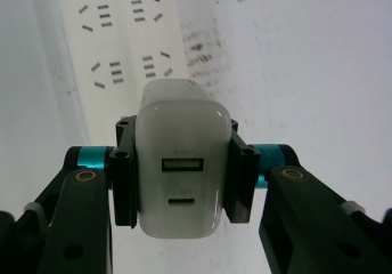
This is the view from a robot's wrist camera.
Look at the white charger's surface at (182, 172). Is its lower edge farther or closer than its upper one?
farther
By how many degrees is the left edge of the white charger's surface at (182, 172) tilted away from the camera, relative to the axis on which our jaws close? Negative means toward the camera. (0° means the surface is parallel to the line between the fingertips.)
-1
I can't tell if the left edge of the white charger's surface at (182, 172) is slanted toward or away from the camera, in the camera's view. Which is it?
toward the camera
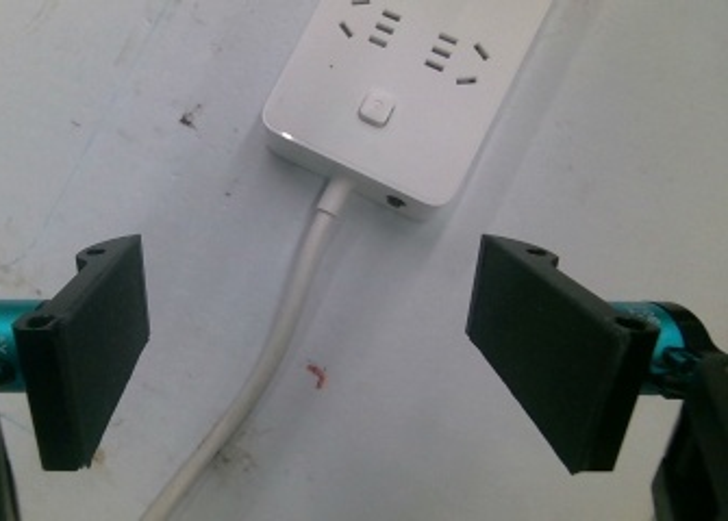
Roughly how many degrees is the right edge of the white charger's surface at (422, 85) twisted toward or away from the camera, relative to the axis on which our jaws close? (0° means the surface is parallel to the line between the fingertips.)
toward the camera by 6°
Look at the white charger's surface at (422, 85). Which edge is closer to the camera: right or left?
the left edge
